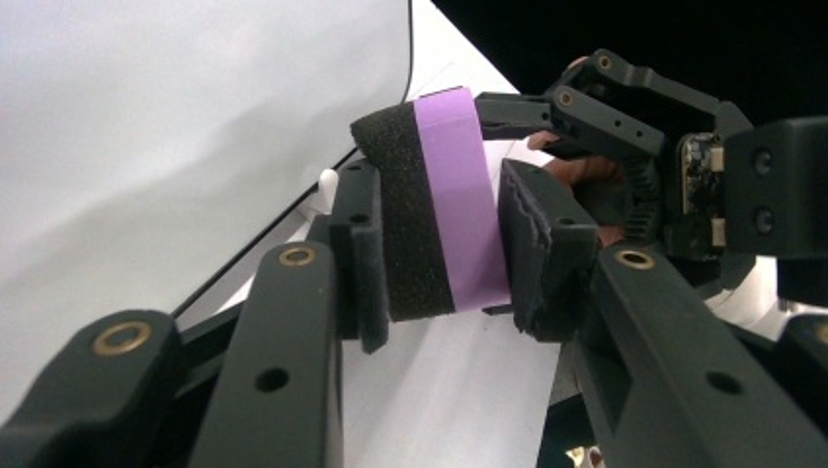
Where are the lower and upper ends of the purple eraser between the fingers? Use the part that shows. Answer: <485, 307> and <438, 93>
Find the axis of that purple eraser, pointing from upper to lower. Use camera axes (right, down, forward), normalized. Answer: [0.22, 0.98, 0.01]
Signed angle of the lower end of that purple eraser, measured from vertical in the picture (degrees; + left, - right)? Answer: -13
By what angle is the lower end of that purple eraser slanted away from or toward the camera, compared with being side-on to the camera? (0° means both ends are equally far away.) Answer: Toward the camera by 3°.
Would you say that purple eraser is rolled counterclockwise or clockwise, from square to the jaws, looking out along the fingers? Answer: Counterclockwise.
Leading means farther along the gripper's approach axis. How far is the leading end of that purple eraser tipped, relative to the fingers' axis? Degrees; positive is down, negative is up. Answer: -73
